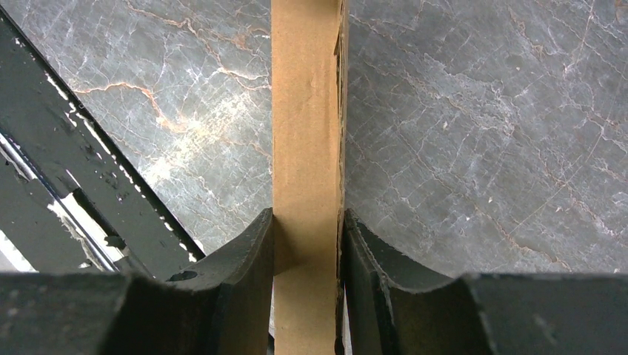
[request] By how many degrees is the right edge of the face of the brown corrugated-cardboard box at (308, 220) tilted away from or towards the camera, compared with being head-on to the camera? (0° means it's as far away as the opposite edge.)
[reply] 7 degrees towards.
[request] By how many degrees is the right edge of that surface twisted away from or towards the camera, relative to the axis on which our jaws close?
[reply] 6 degrees towards.
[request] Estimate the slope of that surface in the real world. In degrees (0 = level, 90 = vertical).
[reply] 6 degrees.
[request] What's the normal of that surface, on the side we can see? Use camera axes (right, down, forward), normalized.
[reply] [-0.10, 0.04, -0.99]
